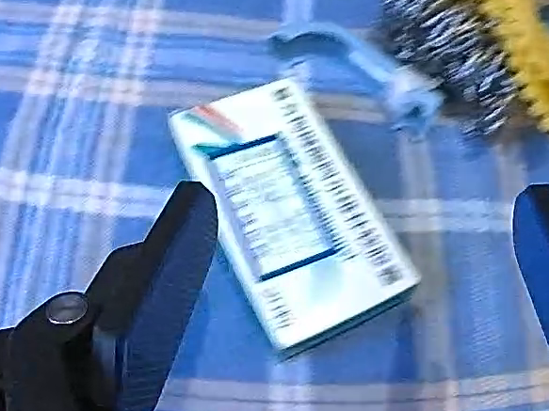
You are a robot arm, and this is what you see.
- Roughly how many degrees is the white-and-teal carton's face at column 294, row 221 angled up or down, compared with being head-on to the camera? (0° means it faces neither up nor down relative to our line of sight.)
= 23 deg up
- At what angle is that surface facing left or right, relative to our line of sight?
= 5 deg right
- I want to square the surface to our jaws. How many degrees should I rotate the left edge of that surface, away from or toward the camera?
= turn it 10 deg away from the camera
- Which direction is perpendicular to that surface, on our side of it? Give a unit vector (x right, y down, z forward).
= x=0.06, y=-0.42, z=-0.91
